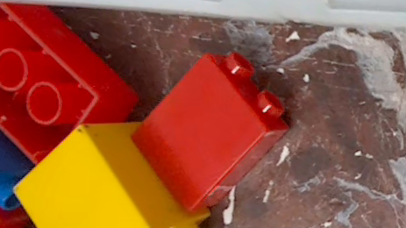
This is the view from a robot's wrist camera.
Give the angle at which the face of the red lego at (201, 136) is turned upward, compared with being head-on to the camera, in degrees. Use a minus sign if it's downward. -4
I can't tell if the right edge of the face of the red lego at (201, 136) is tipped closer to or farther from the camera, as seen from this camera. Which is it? Closer to the camera.
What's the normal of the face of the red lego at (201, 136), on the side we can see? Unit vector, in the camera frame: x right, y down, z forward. (-0.55, 0.03, -0.84)
